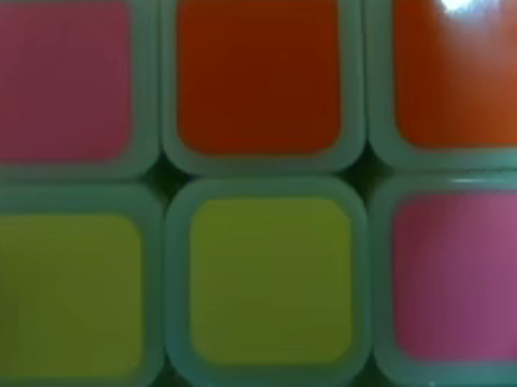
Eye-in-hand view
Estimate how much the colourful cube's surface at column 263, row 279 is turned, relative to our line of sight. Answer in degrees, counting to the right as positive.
-1
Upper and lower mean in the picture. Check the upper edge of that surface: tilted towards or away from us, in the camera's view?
towards
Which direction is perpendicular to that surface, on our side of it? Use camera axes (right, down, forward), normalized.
[-0.02, 0.22, -0.97]
